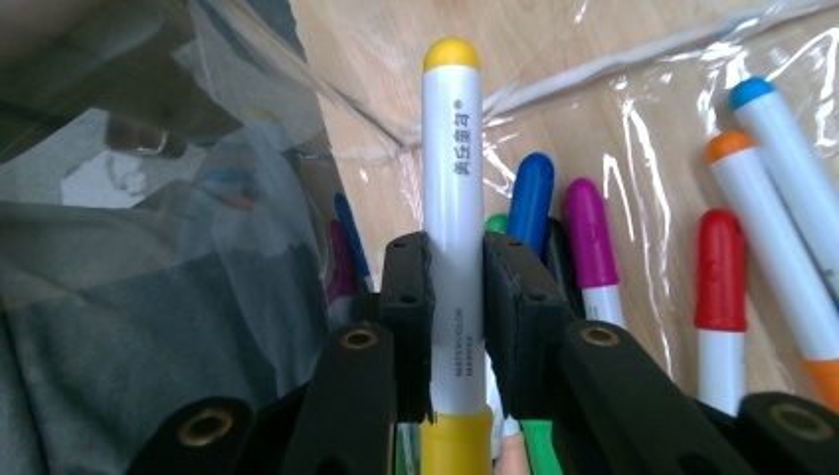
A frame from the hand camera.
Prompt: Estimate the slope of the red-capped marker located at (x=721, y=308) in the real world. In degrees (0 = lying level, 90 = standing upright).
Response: 1 degree

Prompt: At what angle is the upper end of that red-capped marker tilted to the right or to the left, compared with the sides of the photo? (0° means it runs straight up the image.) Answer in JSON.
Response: {"direction": "none", "degrees": 0}

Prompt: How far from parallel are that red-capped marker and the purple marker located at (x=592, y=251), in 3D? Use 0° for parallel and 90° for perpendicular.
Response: 12 degrees

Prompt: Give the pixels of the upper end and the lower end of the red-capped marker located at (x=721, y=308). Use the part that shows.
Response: (x=720, y=210) and (x=722, y=412)

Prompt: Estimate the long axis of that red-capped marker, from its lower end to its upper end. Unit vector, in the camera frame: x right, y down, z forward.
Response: x=0.05, y=-1.00, z=0.08

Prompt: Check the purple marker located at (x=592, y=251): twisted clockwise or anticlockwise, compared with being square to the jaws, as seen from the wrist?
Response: anticlockwise

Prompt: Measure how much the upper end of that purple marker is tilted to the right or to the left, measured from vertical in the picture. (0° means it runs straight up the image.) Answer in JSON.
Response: {"direction": "left", "degrees": 12}

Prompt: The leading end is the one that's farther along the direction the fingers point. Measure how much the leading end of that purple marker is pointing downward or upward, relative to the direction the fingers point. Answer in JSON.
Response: {"direction": "up", "degrees": 60}

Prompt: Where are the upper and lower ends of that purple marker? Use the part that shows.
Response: (x=577, y=178) and (x=608, y=327)

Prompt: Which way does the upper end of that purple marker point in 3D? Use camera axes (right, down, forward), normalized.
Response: x=-0.12, y=-0.97, z=0.20

